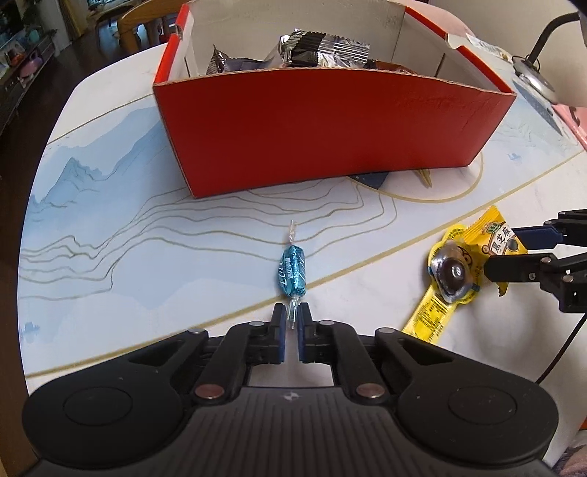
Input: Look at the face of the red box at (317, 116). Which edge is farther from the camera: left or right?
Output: right
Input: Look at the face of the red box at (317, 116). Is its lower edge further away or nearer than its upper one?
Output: further away
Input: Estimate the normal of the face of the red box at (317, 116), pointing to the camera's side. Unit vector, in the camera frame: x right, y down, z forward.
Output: (0.20, 0.91, -0.37)
